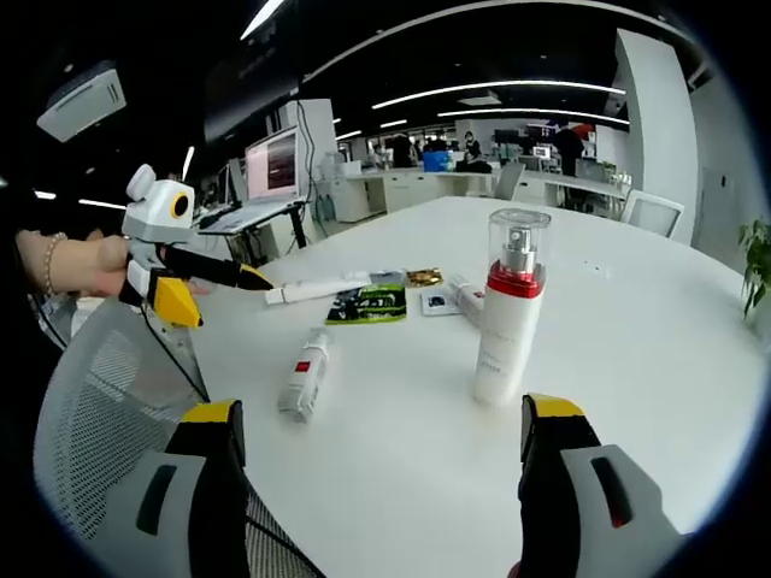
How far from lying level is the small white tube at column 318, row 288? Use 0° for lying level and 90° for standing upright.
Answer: 3 degrees
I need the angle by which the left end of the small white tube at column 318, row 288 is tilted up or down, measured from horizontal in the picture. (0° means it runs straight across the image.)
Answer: down by 11 degrees
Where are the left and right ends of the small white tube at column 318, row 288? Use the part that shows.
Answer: column 265, row 298 and column 371, row 277
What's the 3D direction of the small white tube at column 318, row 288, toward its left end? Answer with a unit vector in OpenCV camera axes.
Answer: x=-0.96, y=0.19, z=-0.20
